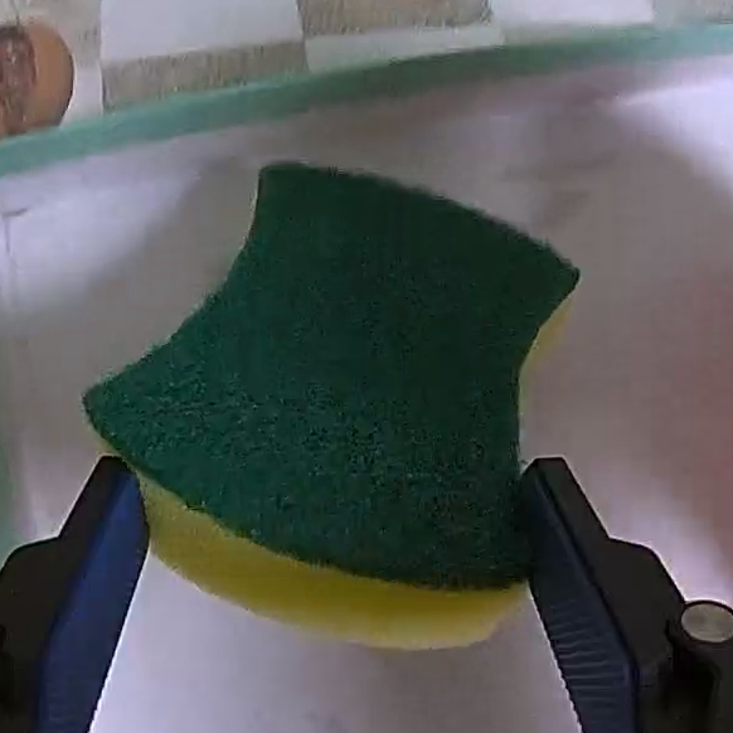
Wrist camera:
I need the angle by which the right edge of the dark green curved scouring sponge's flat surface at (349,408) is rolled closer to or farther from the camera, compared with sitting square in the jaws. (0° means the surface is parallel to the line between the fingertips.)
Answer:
farther by 8°
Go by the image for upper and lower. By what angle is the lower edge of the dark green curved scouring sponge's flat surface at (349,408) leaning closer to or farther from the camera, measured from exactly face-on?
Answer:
closer by 40°
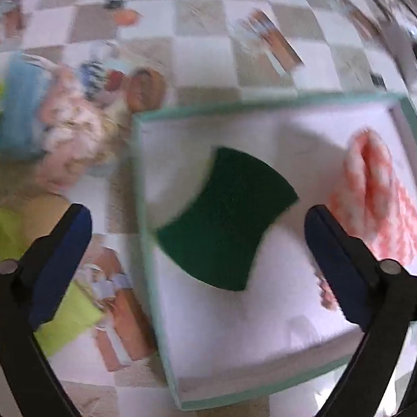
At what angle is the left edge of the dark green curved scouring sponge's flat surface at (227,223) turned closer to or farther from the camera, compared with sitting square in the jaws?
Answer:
closer by 5°
